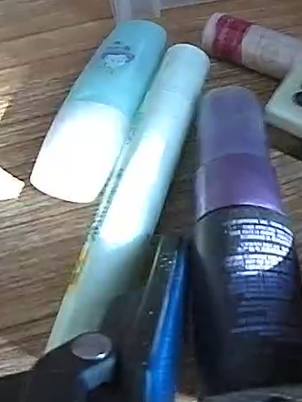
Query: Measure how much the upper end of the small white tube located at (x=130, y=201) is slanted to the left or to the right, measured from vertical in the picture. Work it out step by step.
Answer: Ends: upper (x=195, y=46); lower (x=71, y=358)
Result: right by 22 degrees
